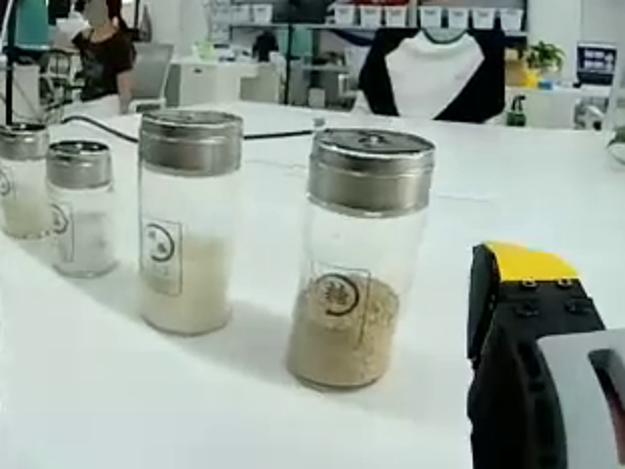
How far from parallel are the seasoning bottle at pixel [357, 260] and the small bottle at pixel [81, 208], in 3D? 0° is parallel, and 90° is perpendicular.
4°
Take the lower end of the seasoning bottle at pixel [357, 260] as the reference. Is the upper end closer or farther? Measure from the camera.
closer
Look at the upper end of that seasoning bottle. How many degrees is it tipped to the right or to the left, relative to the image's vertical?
right by 10°
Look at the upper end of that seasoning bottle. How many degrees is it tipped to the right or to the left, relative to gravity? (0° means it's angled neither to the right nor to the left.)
0°
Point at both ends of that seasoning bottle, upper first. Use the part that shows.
[374, 130] and [330, 387]
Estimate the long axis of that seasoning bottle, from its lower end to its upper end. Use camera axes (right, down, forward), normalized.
x=0.09, y=-0.90, z=-0.42
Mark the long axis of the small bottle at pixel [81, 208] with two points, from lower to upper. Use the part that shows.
[83, 275] and [82, 140]
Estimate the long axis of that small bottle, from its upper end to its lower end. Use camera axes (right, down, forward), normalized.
x=-0.11, y=0.93, z=0.36
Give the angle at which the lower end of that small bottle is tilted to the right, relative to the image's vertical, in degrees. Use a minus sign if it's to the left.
1
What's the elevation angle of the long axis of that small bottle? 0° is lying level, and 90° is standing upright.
86°
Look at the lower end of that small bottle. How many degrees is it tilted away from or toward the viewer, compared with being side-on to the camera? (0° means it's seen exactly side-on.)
away by 20°
